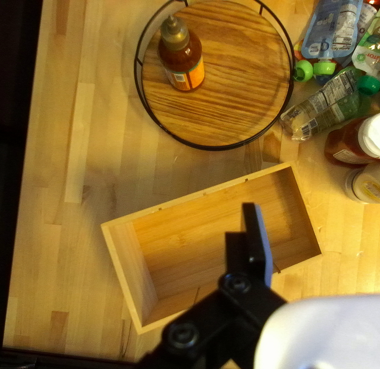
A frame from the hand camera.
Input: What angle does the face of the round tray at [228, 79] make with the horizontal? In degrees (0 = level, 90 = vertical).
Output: 1 degree
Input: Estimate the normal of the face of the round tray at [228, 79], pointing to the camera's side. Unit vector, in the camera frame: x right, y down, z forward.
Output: (-0.10, -0.03, -0.99)
